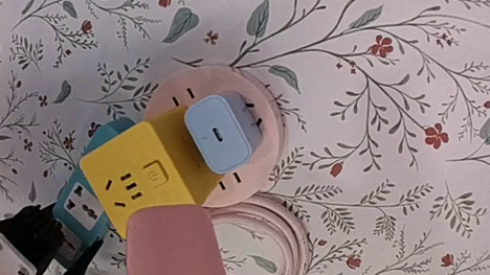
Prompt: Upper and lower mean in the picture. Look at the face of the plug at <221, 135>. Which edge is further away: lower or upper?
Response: lower

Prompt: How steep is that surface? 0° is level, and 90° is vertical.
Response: 9°

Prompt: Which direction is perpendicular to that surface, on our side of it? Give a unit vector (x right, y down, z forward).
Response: (-0.07, 0.25, -0.97)

